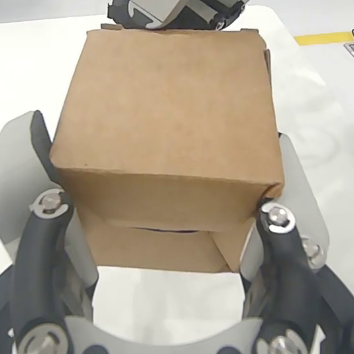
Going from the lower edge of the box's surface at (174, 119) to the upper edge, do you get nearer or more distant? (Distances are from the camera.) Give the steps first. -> Normal (right, down, forward): (0.07, -0.49, -0.87)
Result: more distant
